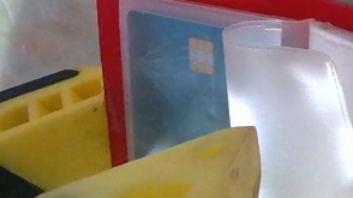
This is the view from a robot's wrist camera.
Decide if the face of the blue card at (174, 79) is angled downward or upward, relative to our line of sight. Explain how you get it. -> Normal (right, down, forward): (-0.69, 0.38, -0.62)
Result: down
